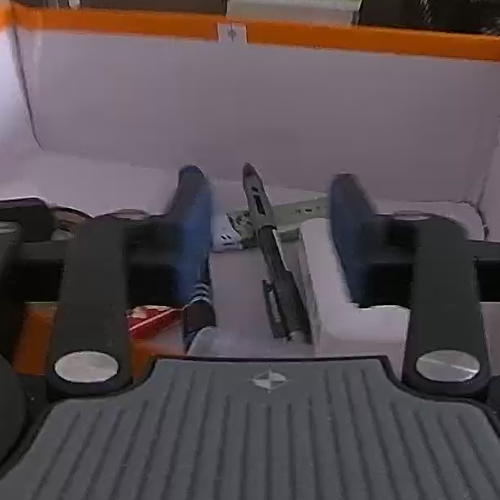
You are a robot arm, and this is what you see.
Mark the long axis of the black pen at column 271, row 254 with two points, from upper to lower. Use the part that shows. column 246, row 163 and column 297, row 345
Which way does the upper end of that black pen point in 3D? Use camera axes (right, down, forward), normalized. x=-0.18, y=-0.76, z=0.63
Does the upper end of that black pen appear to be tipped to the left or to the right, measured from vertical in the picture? To the left
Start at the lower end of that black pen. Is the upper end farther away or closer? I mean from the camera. Farther away
